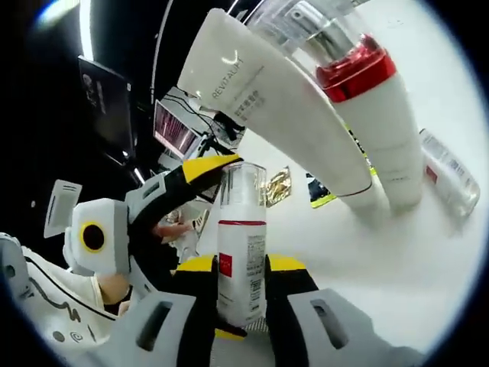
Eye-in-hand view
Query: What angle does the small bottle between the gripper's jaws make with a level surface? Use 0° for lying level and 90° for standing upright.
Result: 19°.
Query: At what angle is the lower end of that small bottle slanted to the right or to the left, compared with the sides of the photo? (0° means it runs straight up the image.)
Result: 1° to the left.
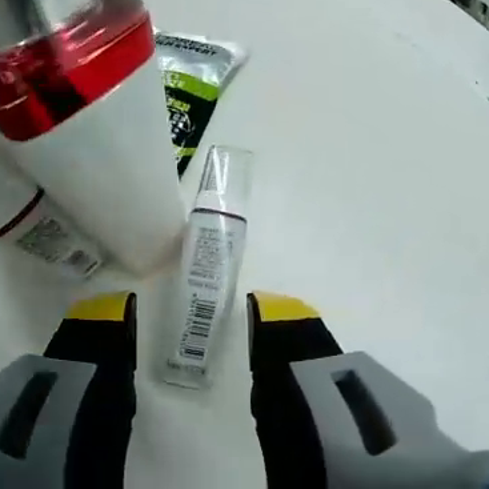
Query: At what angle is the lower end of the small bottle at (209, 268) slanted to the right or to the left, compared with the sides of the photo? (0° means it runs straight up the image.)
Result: 11° to the left.
